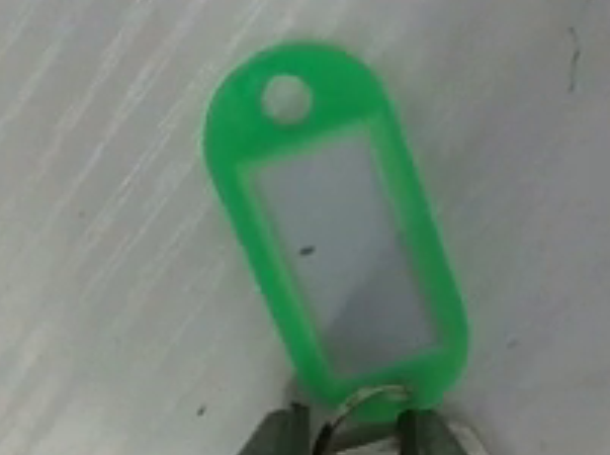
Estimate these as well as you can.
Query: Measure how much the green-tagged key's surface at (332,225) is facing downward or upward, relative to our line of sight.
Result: down by 22 deg
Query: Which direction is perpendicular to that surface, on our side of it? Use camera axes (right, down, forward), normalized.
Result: x=0.08, y=0.37, z=-0.93
